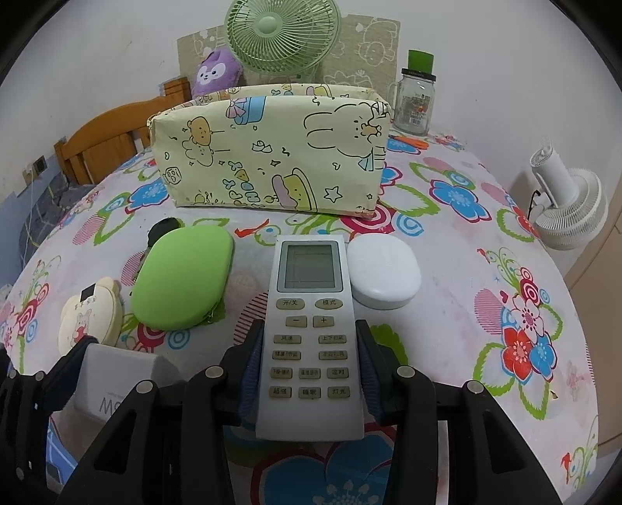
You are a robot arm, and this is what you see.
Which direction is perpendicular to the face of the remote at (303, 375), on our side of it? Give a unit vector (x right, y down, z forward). [-0.07, -0.67, -0.74]
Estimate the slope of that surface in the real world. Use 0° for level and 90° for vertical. 5 degrees
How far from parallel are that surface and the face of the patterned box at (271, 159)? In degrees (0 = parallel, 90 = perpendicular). 88 degrees
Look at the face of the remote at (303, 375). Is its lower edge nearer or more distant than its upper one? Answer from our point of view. nearer
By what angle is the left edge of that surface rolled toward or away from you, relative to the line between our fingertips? 4 degrees away from me
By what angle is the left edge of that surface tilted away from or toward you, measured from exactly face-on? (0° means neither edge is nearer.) 6 degrees away from me
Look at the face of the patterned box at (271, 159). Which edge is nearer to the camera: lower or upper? the upper edge
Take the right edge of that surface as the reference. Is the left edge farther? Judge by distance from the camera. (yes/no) yes
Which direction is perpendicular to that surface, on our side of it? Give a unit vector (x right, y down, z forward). [-0.16, 0.71, -0.69]
